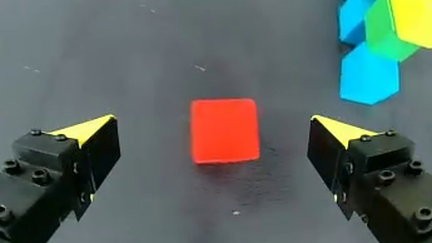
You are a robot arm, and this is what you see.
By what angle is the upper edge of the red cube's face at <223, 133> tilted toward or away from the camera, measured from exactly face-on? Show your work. Normal (right, down, forward): (0.07, -0.17, -0.98)
Result: Away by 7°.
